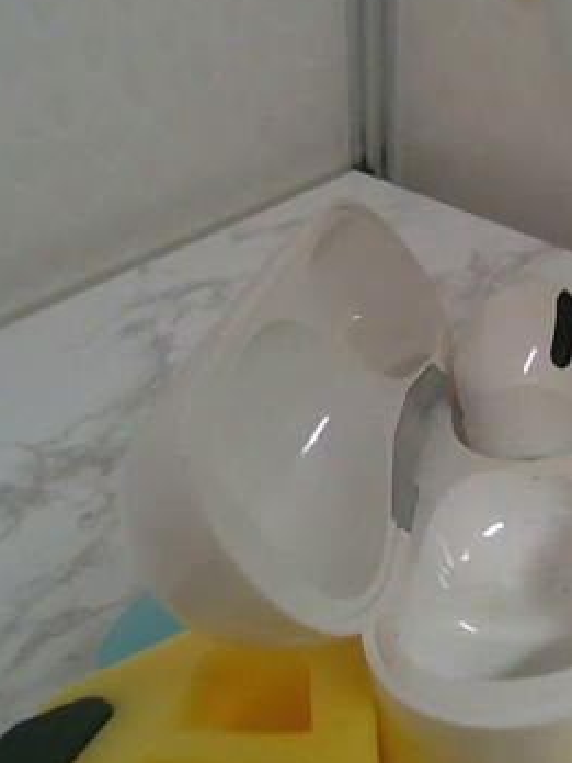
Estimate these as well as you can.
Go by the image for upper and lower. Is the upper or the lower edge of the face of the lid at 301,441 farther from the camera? upper
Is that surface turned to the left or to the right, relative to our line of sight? right
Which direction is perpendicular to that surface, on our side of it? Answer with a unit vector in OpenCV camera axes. [0.62, -0.53, -0.58]
